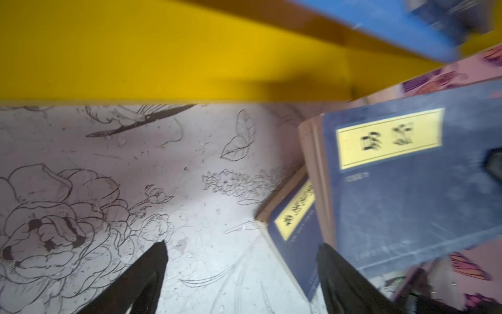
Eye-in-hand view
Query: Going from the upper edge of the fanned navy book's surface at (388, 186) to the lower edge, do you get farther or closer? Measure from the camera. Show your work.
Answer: Normal (right, down, forward): (0.17, 0.10, -0.98)
Result: farther
